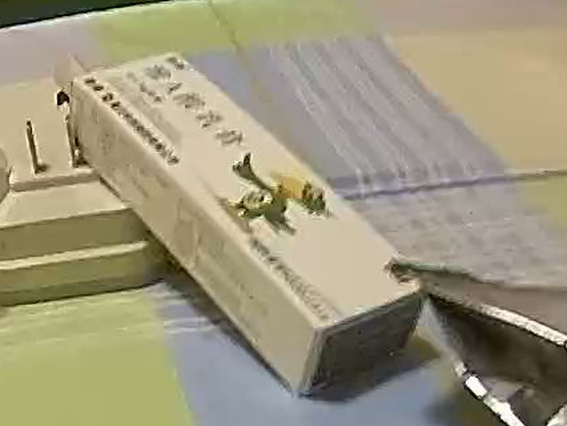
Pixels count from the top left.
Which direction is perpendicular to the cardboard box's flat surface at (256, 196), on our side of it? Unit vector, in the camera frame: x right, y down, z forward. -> (0.16, -0.76, -0.63)
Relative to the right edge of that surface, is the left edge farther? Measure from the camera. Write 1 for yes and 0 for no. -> 0
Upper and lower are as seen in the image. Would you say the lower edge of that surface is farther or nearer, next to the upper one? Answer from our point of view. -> nearer
